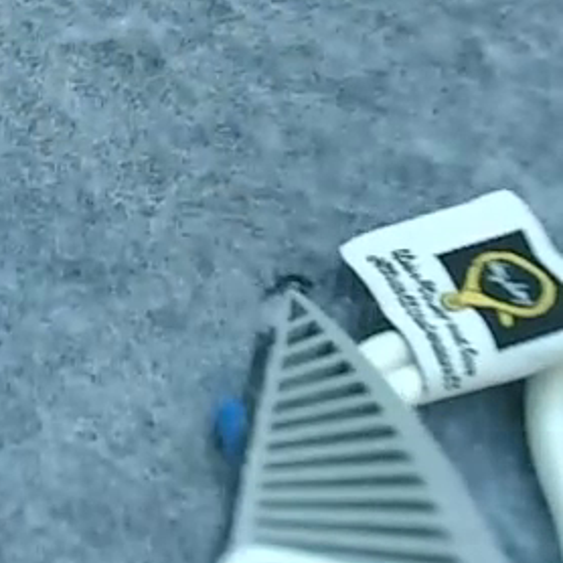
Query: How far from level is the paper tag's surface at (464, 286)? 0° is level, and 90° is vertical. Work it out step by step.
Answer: Normal (right, down, forward): (0.13, -0.36, -0.92)
Up: (0.24, -0.20, -0.95)
Result: 11 degrees
